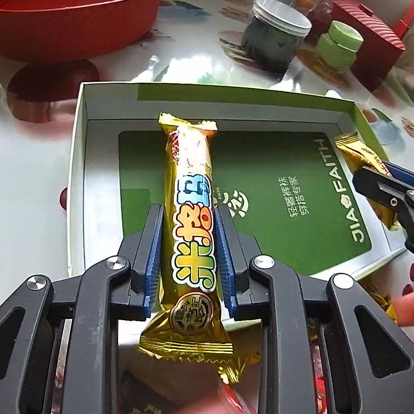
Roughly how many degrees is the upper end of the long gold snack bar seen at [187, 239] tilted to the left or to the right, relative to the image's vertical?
left by 1 degree
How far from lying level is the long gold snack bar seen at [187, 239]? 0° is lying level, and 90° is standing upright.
6 degrees
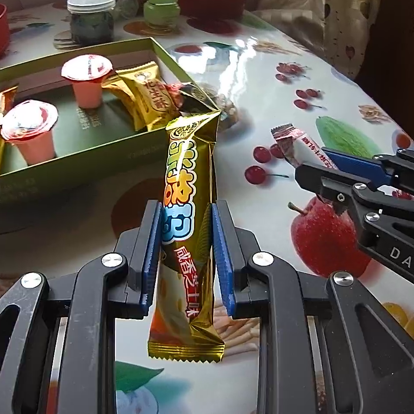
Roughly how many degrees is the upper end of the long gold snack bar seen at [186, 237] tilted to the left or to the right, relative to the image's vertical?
right by 4 degrees
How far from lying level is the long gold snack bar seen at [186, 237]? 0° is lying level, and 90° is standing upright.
9 degrees
